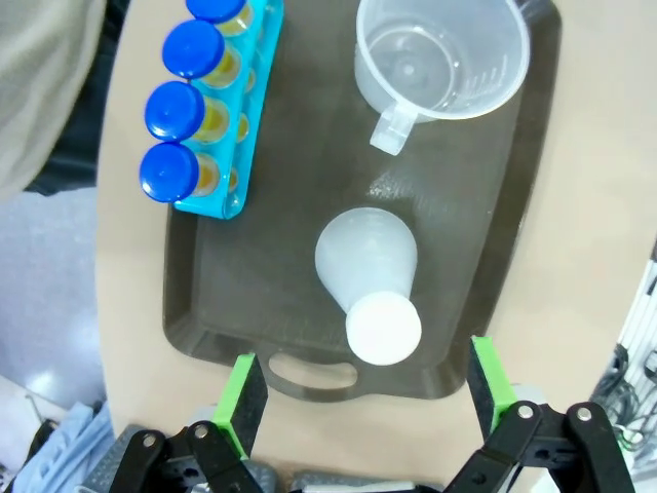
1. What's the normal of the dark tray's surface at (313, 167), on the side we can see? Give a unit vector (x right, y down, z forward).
x=-0.03, y=0.27, z=-0.96
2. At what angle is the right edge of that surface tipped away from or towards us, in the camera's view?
4° towards us
